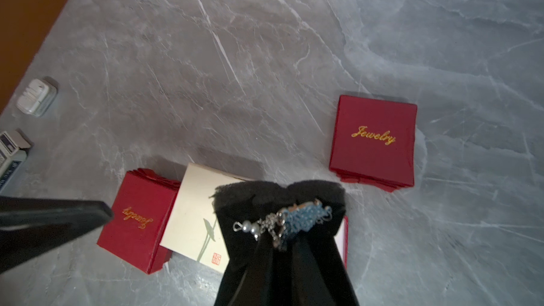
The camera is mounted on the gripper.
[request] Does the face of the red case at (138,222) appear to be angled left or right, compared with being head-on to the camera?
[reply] left
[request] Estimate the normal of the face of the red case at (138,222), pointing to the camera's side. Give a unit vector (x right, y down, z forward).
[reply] x=-0.26, y=-0.16, z=-0.95
